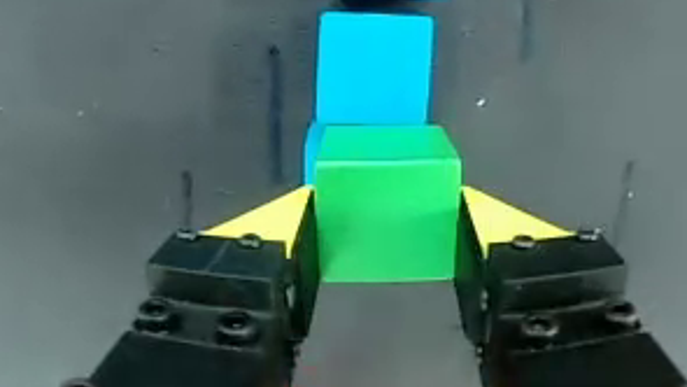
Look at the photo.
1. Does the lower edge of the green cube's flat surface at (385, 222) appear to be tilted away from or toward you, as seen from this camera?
Away
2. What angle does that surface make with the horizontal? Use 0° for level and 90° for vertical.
3°
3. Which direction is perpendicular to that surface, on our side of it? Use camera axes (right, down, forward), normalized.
x=-0.06, y=0.37, z=-0.93
